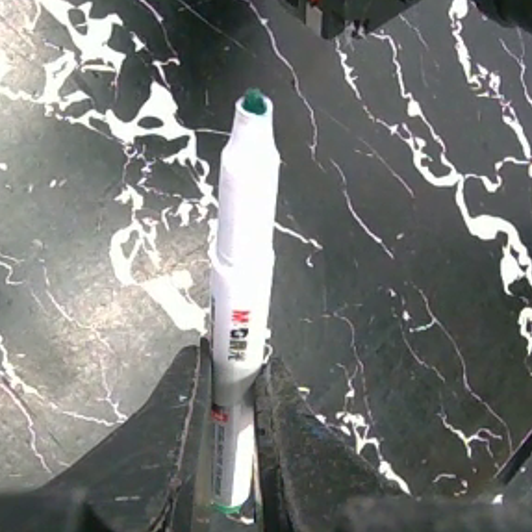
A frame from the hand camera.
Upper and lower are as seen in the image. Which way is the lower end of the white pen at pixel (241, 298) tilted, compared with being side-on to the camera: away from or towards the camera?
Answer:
Away
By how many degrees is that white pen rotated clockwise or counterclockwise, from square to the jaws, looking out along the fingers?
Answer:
3° clockwise
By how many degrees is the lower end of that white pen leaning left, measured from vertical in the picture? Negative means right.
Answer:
3
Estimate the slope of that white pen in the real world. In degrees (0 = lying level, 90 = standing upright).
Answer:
37°
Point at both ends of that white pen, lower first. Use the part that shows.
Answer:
(228, 510) and (253, 89)
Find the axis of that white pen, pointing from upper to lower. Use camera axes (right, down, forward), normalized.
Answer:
(-0.06, 0.72, 0.69)
